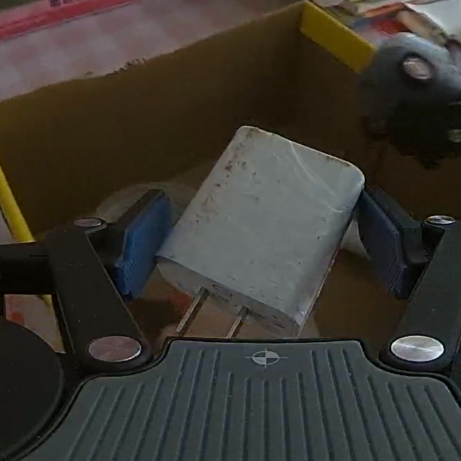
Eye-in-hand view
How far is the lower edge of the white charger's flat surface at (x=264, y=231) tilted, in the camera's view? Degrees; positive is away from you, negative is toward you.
-29

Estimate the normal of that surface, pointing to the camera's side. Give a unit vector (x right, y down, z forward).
(-0.03, -0.49, -0.87)

